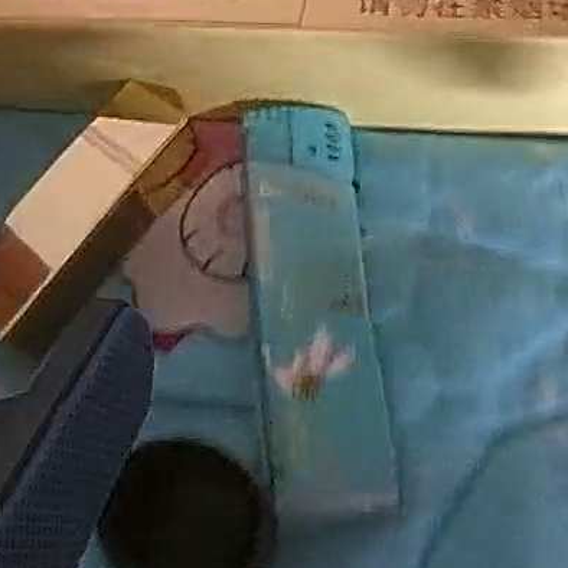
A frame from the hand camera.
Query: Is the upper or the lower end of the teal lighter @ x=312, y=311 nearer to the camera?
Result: the lower end
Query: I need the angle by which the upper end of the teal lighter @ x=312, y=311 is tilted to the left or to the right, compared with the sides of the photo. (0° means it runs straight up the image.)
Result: 7° to the left
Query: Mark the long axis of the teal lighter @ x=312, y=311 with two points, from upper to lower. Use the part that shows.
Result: x=289, y=103 and x=340, y=518
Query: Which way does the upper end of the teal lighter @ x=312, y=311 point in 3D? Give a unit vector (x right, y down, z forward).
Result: (-0.09, -0.93, 0.37)
